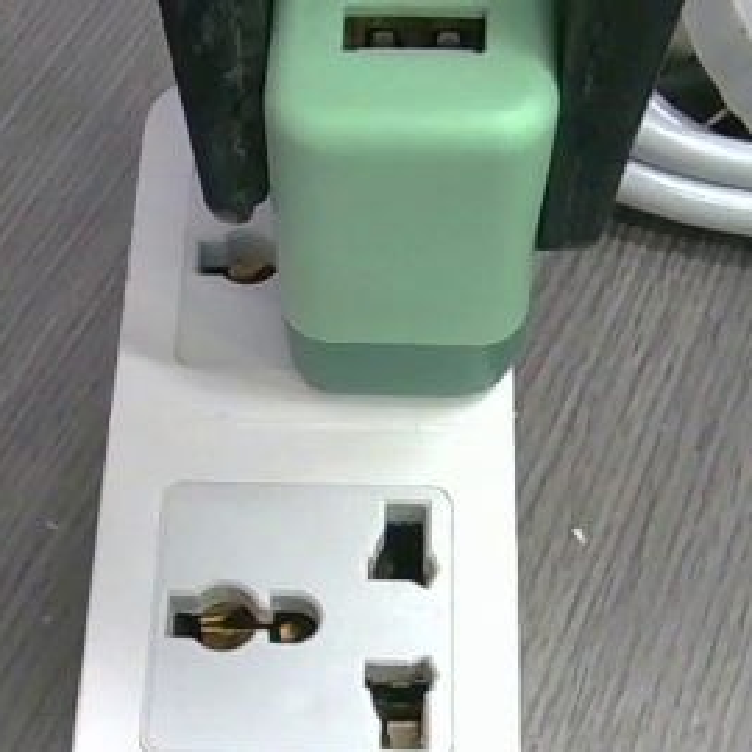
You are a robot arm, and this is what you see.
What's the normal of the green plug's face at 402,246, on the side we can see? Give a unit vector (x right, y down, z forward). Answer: x=-0.03, y=0.81, z=-0.58
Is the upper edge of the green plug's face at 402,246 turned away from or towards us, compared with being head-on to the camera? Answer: towards
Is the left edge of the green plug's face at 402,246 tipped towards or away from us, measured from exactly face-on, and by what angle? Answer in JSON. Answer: {"direction": "away", "degrees": 1}
